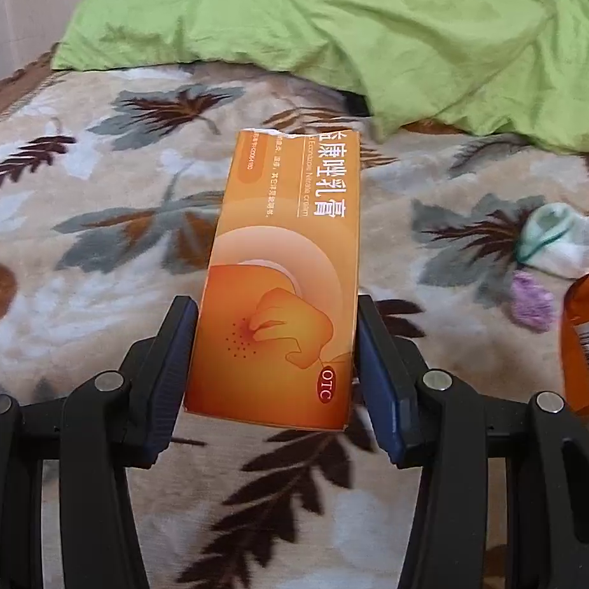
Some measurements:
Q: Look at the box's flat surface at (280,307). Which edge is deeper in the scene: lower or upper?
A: upper
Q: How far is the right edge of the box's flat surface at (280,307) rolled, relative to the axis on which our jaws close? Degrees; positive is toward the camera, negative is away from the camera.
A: 2
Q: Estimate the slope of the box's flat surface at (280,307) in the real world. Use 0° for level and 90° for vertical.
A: 21°
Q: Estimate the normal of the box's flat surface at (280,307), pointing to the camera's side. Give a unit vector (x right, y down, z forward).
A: (0.02, -0.31, -0.95)
